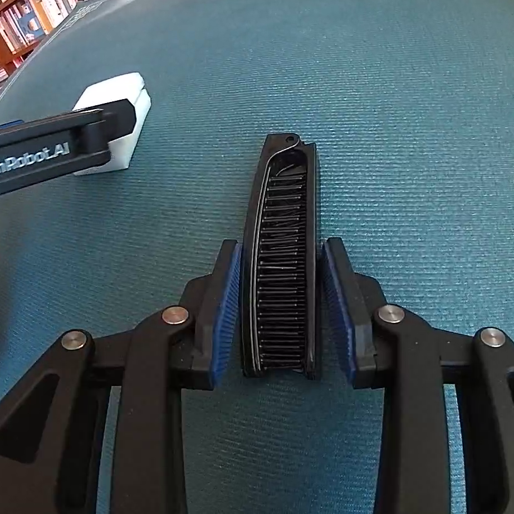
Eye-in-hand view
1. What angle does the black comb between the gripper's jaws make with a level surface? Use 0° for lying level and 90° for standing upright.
1°
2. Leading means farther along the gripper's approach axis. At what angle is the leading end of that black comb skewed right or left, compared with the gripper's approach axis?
right by 4°
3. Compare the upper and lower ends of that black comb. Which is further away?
upper
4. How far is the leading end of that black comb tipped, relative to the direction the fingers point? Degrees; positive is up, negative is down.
37
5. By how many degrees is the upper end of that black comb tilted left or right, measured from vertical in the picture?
right by 3°
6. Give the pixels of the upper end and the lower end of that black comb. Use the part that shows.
<286, 133> and <273, 378>
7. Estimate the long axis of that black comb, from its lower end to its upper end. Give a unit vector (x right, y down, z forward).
[0.08, -0.92, 0.38]
